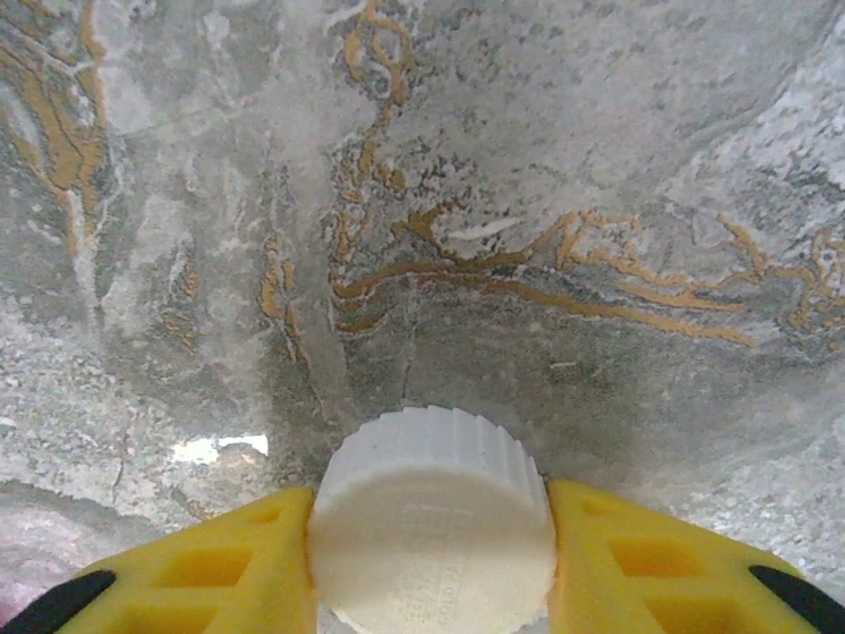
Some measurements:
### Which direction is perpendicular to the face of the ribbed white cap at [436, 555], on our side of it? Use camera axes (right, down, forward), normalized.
x=-0.04, y=0.34, z=-0.94

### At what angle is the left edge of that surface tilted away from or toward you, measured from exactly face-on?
away by 2°

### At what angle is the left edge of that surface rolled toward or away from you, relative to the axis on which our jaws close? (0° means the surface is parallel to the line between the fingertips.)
away by 2°

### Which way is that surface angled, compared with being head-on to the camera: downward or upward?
down

